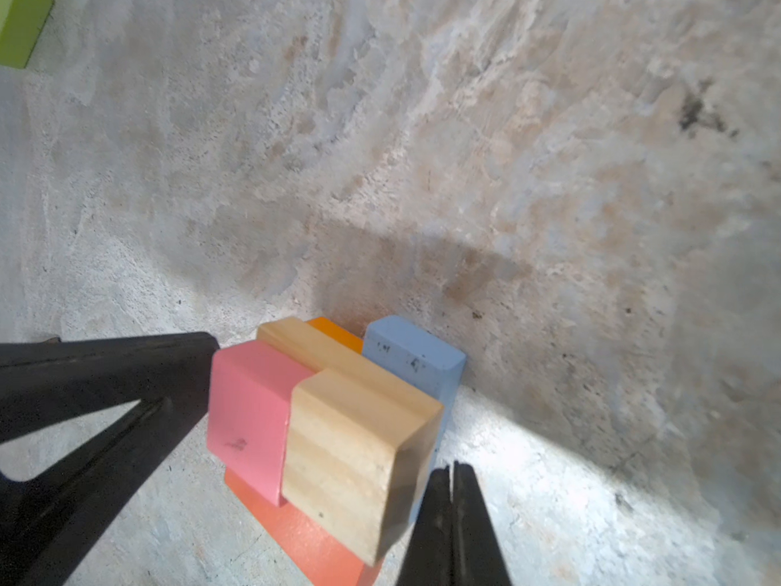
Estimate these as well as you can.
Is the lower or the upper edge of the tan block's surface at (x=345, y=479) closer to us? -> upper
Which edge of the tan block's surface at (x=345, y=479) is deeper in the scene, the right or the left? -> left
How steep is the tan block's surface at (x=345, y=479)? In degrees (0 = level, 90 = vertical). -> 3 degrees
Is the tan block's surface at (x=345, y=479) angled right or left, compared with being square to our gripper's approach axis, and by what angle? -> left by 29 degrees
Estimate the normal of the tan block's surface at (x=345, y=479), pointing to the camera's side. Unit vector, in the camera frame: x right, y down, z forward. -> [-0.58, 0.11, -0.81]
